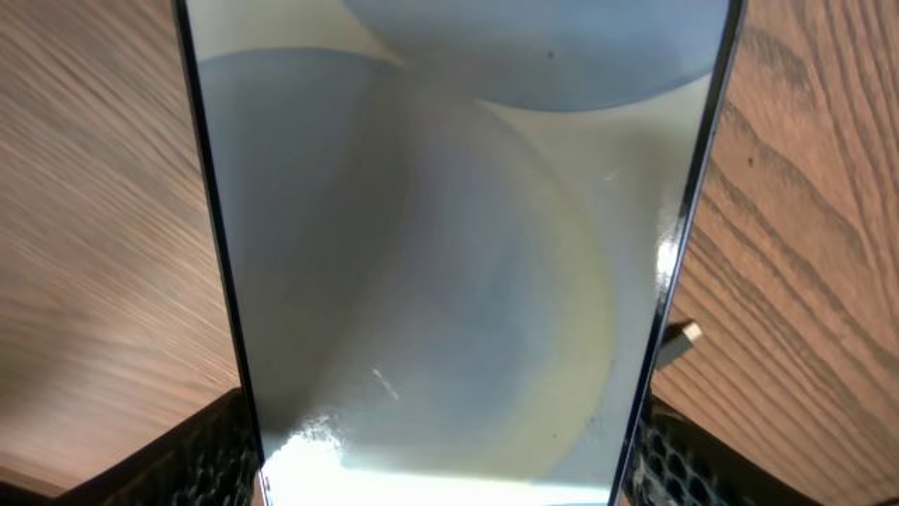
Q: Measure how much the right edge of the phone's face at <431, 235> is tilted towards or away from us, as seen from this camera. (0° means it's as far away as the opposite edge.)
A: Towards us by 3 deg.
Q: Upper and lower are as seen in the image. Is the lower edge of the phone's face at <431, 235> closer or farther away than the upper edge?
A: Farther away.
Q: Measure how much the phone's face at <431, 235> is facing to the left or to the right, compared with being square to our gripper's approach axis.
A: To the left by 1 deg.
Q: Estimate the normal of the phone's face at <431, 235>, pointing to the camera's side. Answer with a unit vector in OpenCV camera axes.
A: (-0.02, 0.36, -0.93)
